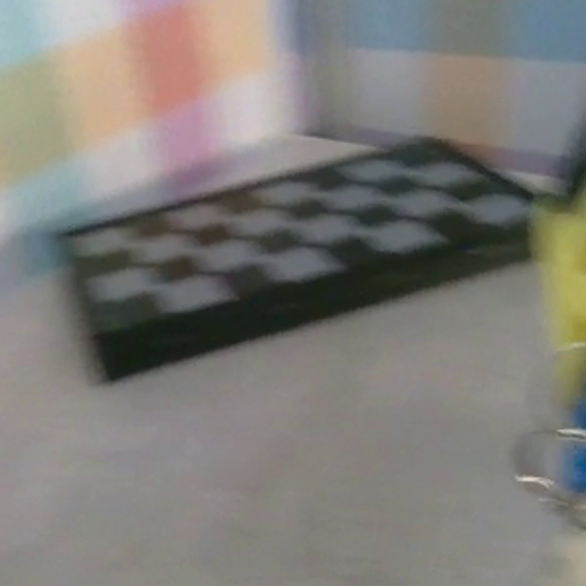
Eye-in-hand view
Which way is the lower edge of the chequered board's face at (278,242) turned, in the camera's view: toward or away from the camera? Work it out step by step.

Normal (right, down, forward): x=-0.08, y=-0.86, z=-0.50
Result: toward the camera

